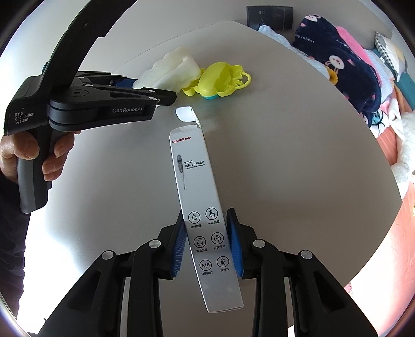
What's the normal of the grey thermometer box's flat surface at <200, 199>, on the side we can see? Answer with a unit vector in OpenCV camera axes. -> (-0.04, -0.31, -0.95)
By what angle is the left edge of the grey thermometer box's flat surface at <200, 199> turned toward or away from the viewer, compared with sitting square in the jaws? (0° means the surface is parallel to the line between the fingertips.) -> away by 3°
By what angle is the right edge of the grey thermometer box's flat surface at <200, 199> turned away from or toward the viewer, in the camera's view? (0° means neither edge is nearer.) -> toward by 5°
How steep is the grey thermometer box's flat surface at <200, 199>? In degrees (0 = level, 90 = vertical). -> 7°
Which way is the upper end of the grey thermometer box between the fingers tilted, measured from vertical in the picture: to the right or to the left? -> left
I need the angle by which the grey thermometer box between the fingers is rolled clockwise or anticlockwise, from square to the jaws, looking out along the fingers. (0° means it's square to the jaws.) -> anticlockwise by 15°
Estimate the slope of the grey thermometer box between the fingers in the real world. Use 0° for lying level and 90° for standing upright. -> 1°
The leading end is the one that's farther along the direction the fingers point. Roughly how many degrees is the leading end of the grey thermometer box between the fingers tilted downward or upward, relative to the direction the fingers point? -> up by 57°
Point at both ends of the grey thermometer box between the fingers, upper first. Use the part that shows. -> <184, 125> and <226, 311>
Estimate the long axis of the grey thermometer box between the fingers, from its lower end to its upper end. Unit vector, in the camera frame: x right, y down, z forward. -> (-0.22, -0.92, 0.33)
